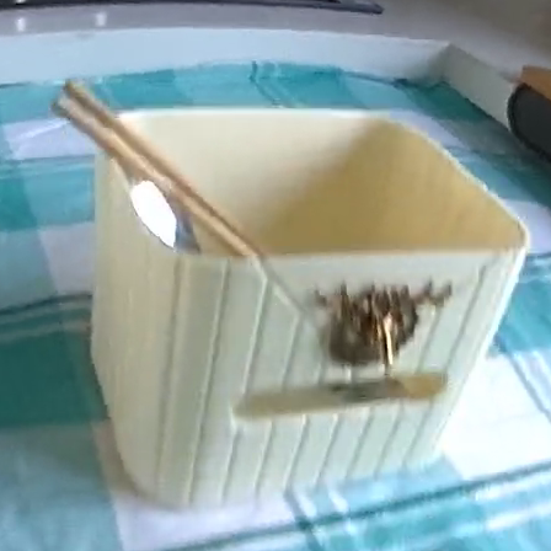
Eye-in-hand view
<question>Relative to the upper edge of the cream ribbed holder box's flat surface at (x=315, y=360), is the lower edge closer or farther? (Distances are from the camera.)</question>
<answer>Farther</answer>
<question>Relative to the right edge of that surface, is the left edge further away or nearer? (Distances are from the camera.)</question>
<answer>Nearer</answer>
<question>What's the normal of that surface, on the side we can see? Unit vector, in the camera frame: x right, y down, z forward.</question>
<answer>(0.35, 0.57, -0.74)</answer>
